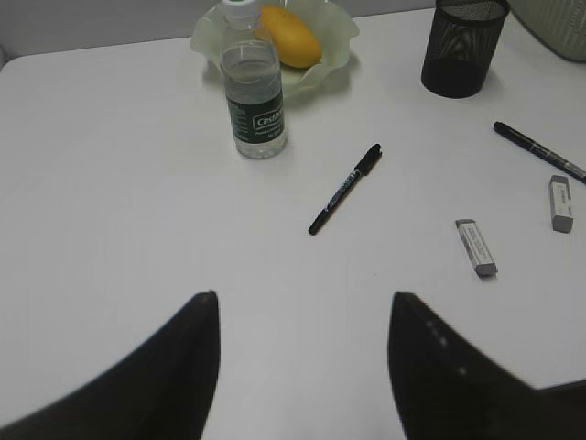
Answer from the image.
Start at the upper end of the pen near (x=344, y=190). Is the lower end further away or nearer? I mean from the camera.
nearer
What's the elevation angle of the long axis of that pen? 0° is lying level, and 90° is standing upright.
1 degree
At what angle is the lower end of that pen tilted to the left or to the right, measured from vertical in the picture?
39 degrees left
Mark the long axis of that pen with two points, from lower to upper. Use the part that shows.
(x=309, y=233) and (x=380, y=146)
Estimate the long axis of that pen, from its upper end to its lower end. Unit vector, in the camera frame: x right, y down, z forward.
[-0.57, 0.66, -0.48]
